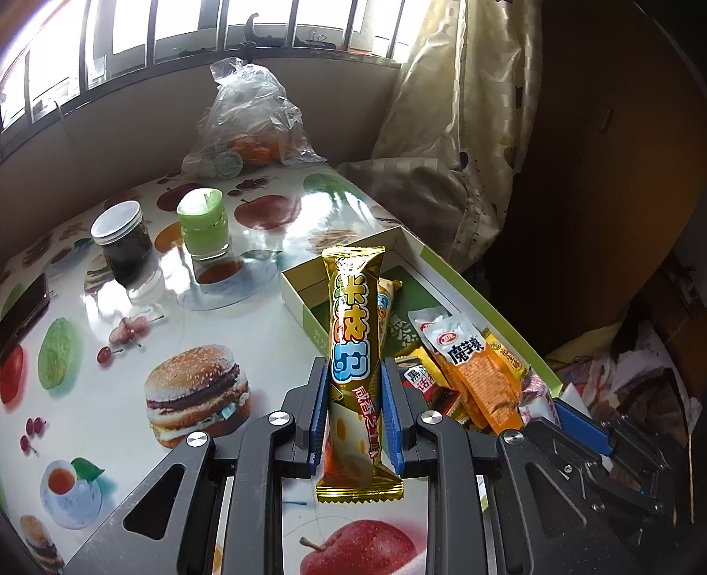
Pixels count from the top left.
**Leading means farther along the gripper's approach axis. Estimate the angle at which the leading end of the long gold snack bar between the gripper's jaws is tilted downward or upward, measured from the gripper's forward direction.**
up by 44°

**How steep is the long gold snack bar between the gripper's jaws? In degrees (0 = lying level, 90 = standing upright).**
8°

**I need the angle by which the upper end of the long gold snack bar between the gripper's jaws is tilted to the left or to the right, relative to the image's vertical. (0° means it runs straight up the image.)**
0°

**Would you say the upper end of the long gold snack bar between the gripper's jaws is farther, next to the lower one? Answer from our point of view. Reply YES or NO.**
YES

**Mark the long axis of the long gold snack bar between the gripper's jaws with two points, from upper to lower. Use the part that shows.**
(353, 246) and (353, 502)

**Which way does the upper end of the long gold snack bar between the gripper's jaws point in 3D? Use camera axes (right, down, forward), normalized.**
(0.00, -0.84, 0.55)

